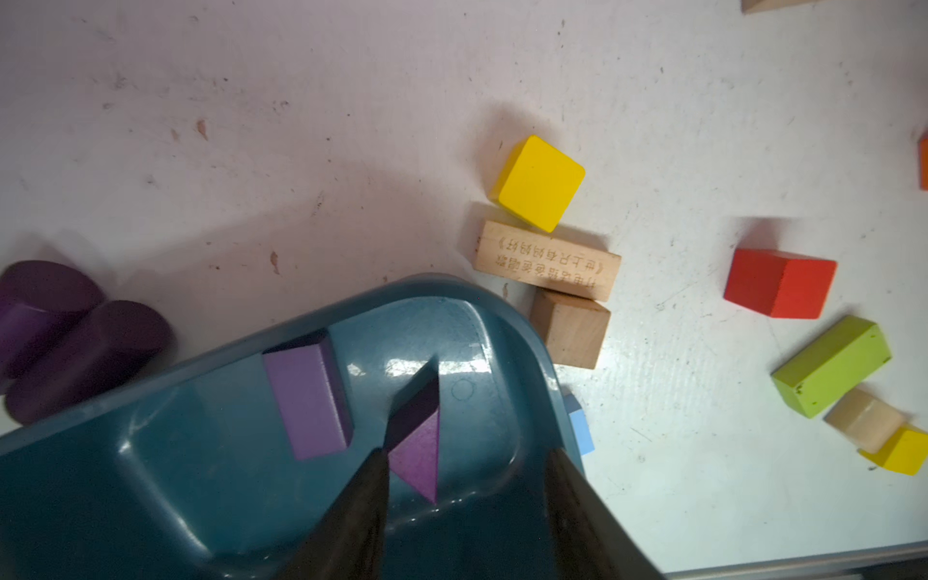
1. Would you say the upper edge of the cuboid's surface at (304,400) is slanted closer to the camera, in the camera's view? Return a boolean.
True
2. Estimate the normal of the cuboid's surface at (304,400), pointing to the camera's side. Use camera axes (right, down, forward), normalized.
x=0.12, y=0.29, z=-0.95
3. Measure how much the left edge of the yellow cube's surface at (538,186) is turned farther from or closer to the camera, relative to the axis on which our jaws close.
Closer to the camera by 5 deg.
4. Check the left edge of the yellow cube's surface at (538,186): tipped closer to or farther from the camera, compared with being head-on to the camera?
Closer to the camera.
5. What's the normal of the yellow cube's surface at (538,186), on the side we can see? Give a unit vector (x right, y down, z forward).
x=0.08, y=0.29, z=-0.95
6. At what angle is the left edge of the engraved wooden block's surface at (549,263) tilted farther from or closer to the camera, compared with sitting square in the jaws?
Closer to the camera by 5 deg.
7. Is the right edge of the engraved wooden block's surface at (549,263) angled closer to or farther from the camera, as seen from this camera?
Farther from the camera.
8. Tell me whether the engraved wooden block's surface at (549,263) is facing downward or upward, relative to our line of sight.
Downward.
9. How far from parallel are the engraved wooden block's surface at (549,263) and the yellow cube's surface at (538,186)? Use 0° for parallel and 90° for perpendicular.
0 deg.
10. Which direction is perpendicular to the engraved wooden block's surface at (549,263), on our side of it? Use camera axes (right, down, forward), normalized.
x=0.08, y=0.29, z=-0.95
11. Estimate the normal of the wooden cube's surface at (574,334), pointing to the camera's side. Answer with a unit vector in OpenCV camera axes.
x=0.05, y=0.27, z=-0.96
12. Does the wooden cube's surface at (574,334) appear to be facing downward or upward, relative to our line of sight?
Downward.
